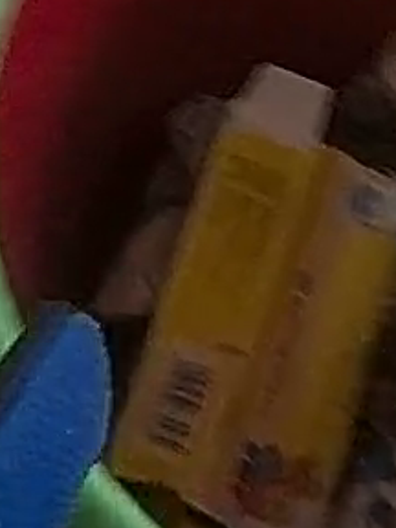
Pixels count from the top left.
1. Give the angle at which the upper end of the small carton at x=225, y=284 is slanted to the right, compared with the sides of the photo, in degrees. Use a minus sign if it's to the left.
18
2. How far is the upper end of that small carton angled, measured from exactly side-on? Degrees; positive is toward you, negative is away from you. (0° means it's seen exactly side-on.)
7
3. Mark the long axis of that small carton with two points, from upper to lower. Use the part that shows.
x=295, y=75 and x=160, y=493
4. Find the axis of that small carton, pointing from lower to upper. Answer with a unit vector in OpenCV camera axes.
x=0.31, y=-0.94, z=-0.11
